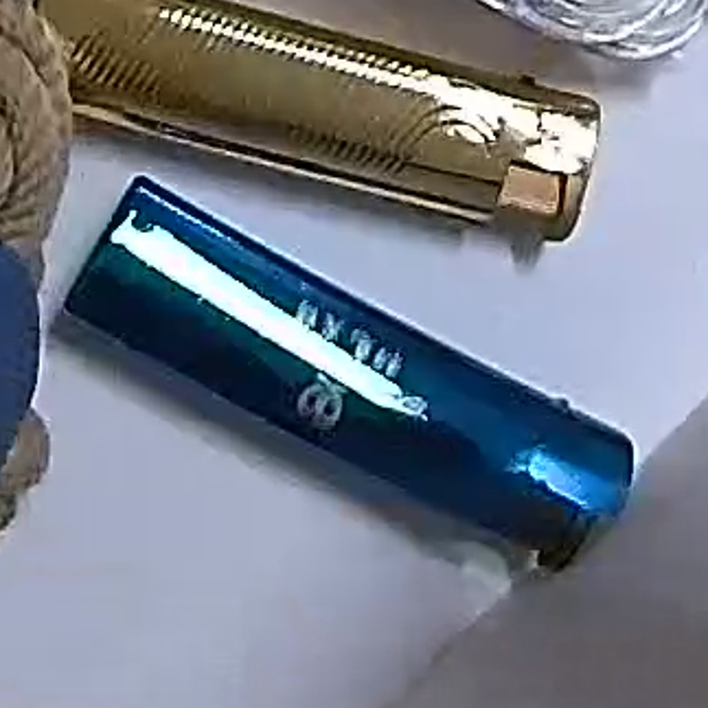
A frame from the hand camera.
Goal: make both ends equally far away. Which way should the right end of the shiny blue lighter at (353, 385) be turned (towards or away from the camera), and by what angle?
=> Turn it towards the camera by 10 deg
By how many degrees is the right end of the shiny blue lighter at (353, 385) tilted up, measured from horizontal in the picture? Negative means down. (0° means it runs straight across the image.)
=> -29
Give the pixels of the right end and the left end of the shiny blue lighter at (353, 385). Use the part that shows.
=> (614, 519) and (99, 238)
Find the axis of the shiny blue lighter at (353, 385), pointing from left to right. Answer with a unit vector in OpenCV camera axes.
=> (0.86, 0.48, 0.16)
